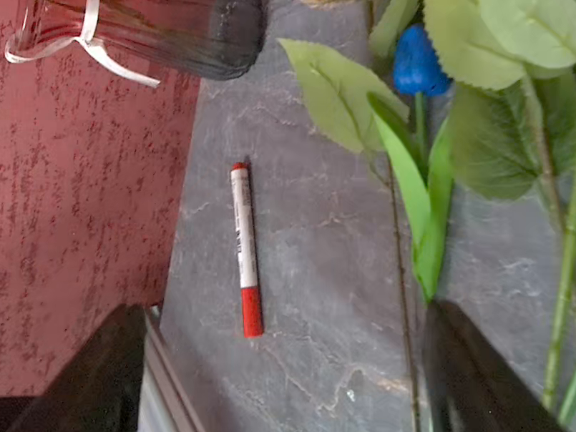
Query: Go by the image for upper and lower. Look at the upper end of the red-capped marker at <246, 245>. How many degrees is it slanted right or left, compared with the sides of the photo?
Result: Left by 5 deg
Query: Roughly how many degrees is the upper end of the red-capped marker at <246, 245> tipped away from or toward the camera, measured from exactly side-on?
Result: Away from the camera by 5 deg
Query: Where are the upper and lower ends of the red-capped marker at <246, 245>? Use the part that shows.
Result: <238, 162> and <254, 337>
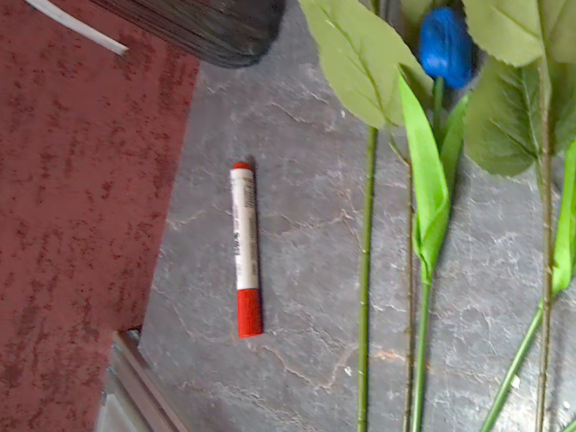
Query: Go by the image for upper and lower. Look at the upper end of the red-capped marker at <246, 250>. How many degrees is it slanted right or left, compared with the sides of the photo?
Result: Left by 3 deg
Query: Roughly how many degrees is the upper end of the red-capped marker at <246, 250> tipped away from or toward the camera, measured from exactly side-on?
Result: Away from the camera by 11 deg
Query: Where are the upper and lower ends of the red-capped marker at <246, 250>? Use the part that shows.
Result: <242, 162> and <250, 337>
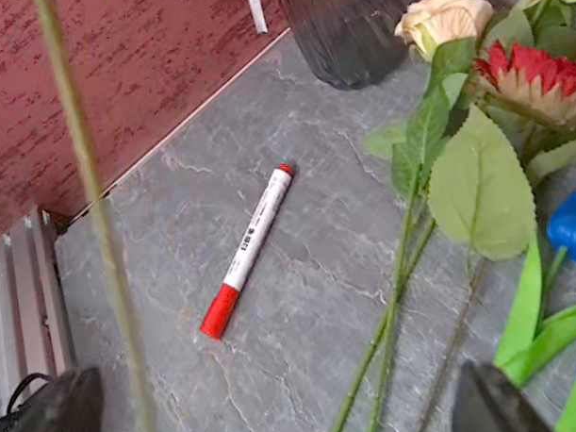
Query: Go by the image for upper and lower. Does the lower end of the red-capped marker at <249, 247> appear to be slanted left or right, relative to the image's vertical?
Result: Left
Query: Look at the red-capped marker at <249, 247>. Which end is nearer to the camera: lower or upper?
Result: The lower end
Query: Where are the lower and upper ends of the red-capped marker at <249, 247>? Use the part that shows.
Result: <209, 336> and <287, 163>
